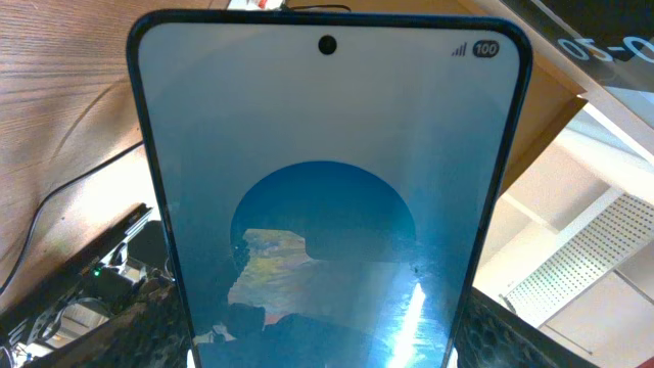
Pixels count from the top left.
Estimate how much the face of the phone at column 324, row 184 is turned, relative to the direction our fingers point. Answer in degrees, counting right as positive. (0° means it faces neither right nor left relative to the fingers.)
0

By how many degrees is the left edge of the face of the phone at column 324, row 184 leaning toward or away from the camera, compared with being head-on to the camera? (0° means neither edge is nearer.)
0°.

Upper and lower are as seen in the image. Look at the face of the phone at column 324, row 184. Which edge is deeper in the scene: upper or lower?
Lower.

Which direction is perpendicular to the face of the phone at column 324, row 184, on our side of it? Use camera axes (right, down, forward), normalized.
[0.00, 0.39, -0.92]

